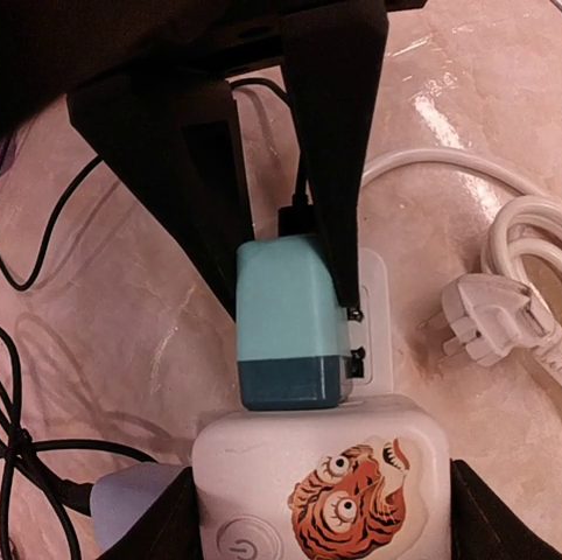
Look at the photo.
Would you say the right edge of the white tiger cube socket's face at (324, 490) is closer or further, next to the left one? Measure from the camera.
closer
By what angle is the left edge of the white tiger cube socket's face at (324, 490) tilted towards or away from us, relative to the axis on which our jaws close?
away by 8°
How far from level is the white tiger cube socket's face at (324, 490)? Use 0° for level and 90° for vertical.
1°
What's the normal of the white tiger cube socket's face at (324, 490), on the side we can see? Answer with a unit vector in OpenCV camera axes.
(-0.24, -0.17, -0.96)
